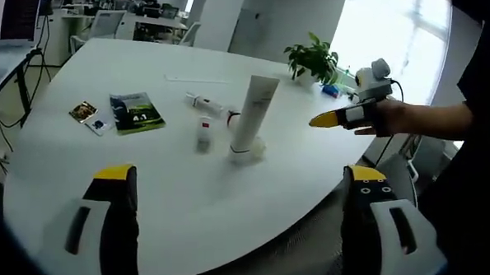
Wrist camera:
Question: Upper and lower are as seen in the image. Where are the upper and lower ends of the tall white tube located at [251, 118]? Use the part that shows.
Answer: [266, 75] and [236, 161]

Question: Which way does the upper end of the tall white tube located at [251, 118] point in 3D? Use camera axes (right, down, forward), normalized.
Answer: (0.28, -0.78, -0.56)

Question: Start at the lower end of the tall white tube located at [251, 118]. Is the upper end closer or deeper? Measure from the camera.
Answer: Closer.

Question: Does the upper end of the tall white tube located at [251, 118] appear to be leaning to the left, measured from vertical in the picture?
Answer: No.

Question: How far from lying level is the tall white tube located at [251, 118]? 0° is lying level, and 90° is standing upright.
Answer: 88 degrees.

